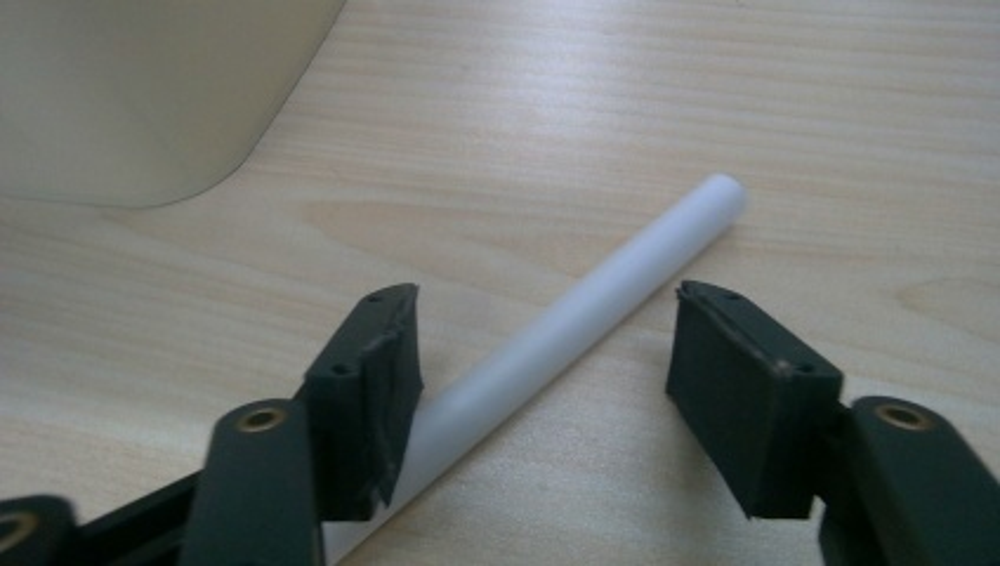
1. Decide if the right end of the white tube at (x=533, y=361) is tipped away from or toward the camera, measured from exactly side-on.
Away
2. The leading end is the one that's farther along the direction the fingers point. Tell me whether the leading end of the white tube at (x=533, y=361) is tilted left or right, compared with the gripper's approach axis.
Right
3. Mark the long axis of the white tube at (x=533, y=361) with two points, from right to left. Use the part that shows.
(x=733, y=179) and (x=322, y=551)
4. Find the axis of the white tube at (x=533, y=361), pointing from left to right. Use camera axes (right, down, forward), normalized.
(0.74, -0.61, 0.29)
